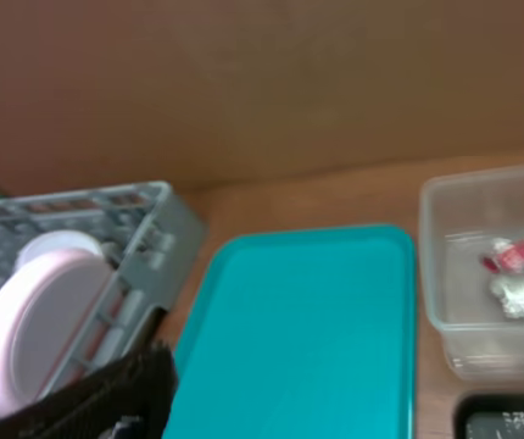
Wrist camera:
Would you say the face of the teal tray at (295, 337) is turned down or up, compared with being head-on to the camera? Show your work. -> Normal (right, down, forward): x=-0.41, y=-0.64, z=-0.64
Result: Up
